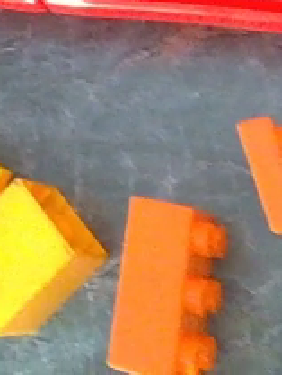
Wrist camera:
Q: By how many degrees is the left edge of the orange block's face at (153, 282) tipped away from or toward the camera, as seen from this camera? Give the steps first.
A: Normal (right, down, forward): (-0.31, -0.10, -0.95)
Result: away by 17 degrees
